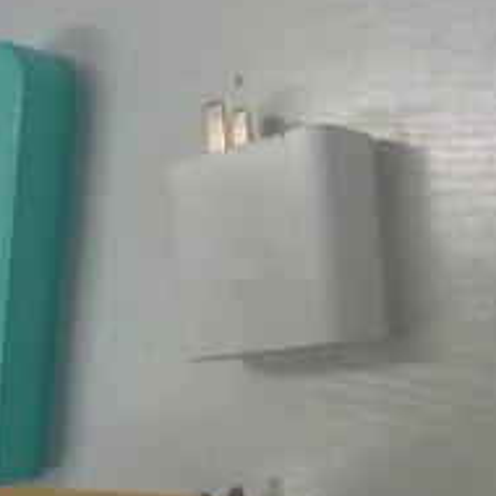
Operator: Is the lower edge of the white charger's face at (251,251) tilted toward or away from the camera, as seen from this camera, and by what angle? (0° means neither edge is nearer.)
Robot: 4 deg toward the camera.
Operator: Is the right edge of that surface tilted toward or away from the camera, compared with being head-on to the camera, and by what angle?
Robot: 33 deg toward the camera.
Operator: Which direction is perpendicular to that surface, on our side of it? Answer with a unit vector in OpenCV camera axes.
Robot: [-0.55, -0.06, -0.83]
